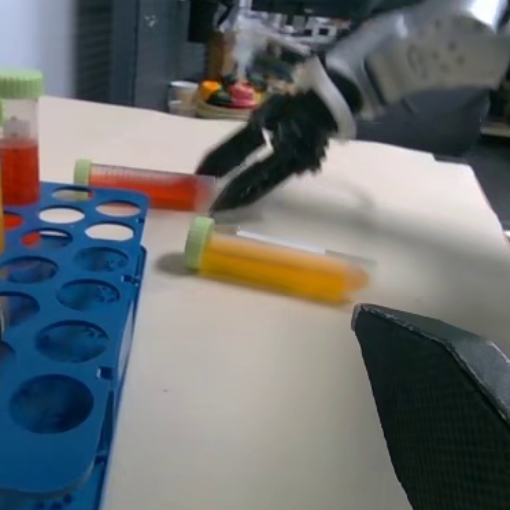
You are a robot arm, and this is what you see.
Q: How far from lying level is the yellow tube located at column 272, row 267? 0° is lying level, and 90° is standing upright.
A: 2 degrees
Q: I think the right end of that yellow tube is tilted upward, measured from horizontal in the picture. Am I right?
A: No
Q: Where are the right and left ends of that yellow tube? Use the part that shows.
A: column 365, row 288 and column 185, row 247
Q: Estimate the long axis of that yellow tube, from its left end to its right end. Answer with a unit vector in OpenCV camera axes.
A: [0.97, 0.23, -0.02]
